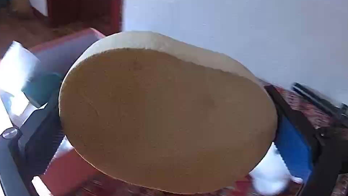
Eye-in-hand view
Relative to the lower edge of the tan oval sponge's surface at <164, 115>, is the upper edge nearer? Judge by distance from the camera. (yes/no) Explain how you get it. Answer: Normal (right, down, forward): (0.00, 0.52, -0.85)
Result: yes
